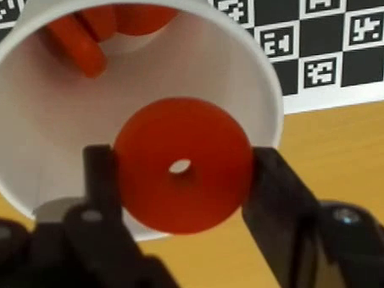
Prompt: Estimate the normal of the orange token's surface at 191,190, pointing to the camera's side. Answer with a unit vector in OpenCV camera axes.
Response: x=0.14, y=0.28, z=-0.95

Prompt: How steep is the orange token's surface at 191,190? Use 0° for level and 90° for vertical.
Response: 24 degrees

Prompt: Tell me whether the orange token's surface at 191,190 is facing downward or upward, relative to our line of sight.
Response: Downward

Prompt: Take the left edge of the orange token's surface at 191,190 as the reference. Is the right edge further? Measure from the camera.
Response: Yes

